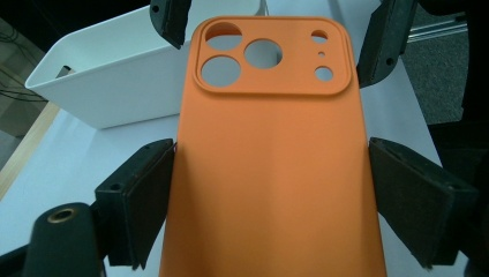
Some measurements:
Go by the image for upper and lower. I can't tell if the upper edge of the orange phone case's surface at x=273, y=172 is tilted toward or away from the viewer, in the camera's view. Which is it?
away from the viewer
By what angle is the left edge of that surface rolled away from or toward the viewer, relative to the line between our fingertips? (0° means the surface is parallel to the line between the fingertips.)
1 deg away from the viewer
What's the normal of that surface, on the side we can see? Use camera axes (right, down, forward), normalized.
[-0.02, -0.34, -0.94]
